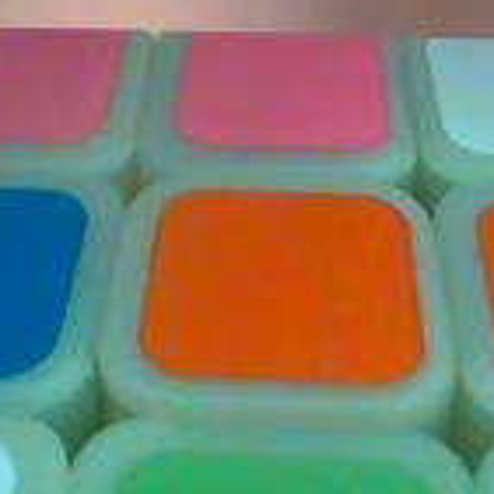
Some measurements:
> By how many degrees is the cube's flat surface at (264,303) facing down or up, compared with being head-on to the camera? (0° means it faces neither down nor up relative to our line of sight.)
42 degrees up
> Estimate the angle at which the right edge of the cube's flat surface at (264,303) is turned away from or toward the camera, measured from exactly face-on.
1 degree away from the camera
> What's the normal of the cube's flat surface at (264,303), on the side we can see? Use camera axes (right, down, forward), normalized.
[0.00, -0.70, -0.71]
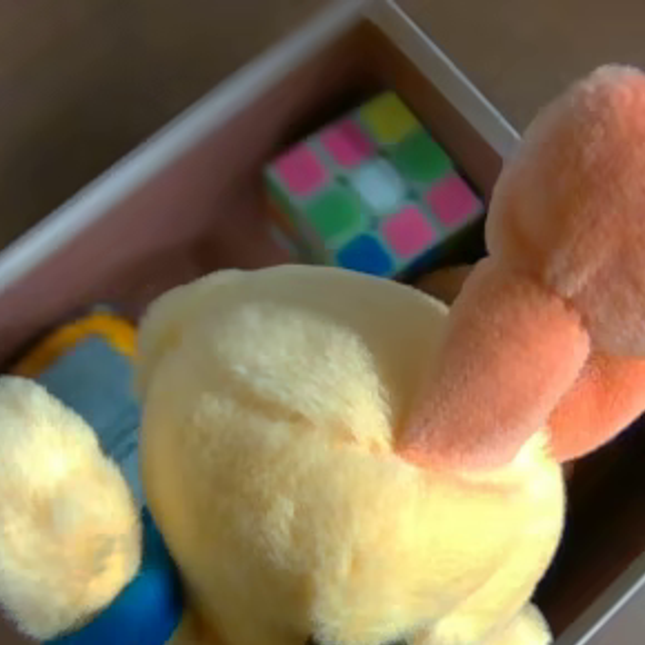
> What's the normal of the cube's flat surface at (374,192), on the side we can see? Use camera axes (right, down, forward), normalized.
[0.04, -0.23, -0.97]
